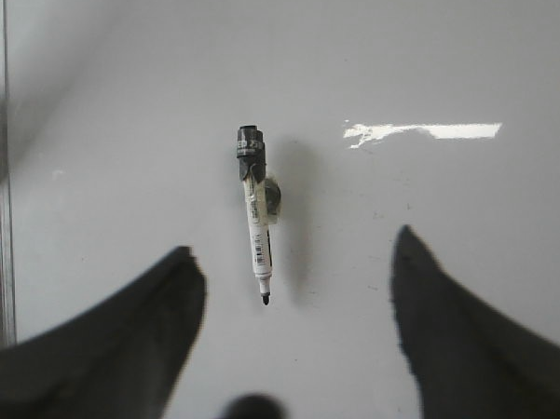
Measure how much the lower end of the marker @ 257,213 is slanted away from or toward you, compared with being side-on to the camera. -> 12° away
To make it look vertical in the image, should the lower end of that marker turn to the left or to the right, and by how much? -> turn it 6° left
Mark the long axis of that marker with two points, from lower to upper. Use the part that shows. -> 267,304 and 247,125
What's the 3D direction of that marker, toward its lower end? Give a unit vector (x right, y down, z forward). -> (0.10, 0.97, 0.20)
